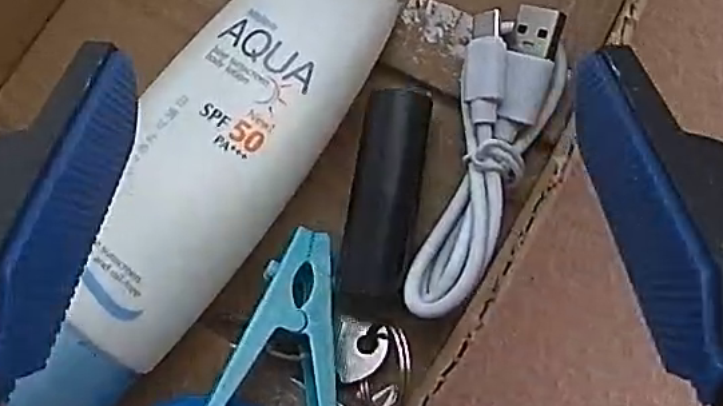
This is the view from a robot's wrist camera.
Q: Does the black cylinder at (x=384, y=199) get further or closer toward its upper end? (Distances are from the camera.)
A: further
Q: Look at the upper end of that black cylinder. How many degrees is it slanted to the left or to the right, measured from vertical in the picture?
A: to the right by 10 deg
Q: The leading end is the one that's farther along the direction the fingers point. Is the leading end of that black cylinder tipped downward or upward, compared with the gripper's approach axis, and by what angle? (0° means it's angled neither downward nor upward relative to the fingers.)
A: upward by 39 deg
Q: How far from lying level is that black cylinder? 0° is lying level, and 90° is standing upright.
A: 2 deg
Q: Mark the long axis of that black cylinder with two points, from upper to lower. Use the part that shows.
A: (x=402, y=85) and (x=364, y=311)
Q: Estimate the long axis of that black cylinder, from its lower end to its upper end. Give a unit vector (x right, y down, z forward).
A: (0.17, -0.97, 0.20)
